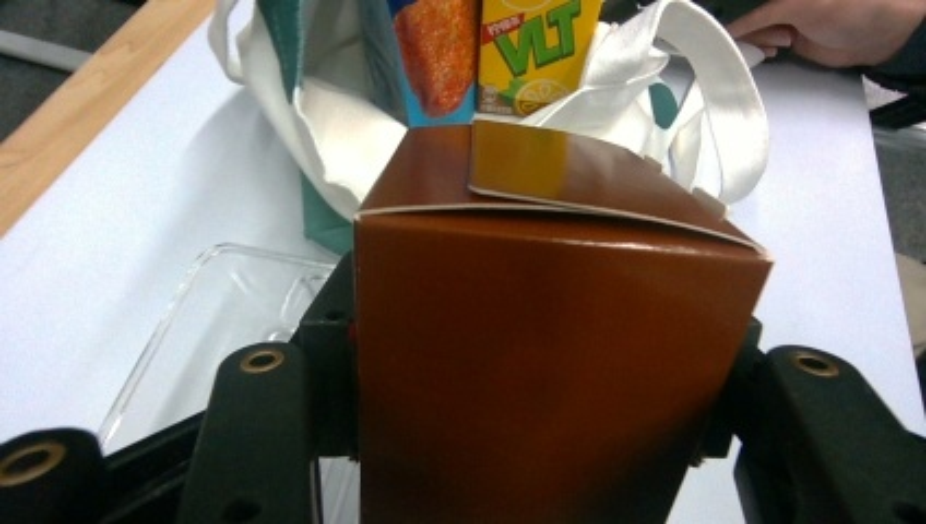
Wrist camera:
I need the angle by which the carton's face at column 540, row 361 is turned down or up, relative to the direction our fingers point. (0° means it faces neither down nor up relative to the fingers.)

down by 6 degrees

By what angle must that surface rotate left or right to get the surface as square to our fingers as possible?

turn it right by 1 degree

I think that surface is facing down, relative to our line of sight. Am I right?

yes

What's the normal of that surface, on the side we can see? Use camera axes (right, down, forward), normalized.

x=-0.01, y=0.40, z=-0.92

